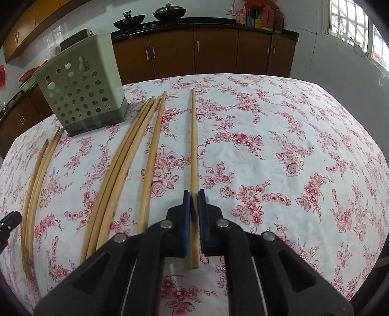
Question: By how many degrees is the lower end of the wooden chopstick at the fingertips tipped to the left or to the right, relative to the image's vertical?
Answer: 0°.

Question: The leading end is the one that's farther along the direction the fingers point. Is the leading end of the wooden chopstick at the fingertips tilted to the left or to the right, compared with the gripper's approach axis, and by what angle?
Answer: 0°.

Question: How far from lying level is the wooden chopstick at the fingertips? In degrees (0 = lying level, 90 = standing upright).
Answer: 0°.

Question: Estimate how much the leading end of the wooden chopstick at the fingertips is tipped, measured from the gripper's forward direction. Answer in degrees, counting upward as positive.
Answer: 37

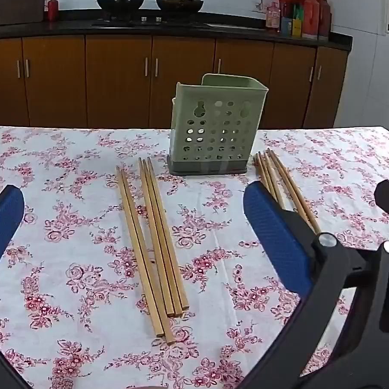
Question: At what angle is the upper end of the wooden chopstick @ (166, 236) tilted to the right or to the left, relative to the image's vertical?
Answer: Left by 13°.

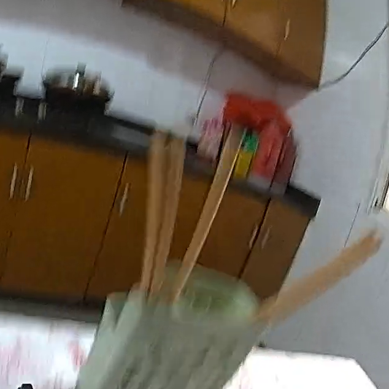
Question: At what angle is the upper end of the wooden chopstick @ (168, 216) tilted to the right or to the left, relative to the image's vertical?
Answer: Right by 8°.

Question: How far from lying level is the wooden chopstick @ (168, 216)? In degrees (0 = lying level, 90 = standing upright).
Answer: 59°.

